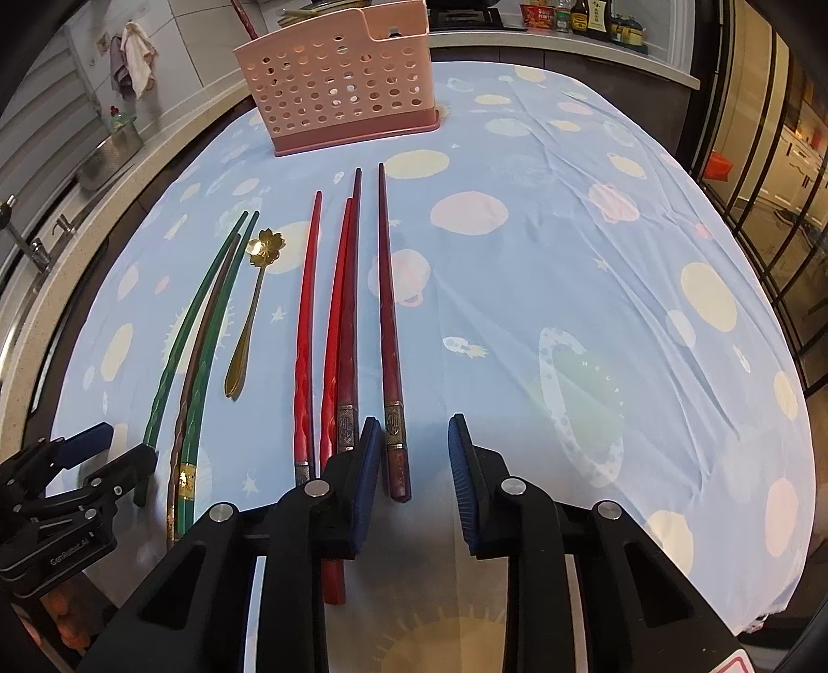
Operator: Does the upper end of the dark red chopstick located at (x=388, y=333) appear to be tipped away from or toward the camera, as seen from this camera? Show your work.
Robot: Ends: upper (x=381, y=163); lower (x=400, y=502)
Axis, lower to upper (right, down, forward): x=-0.09, y=-0.84, z=0.53
Result: Away
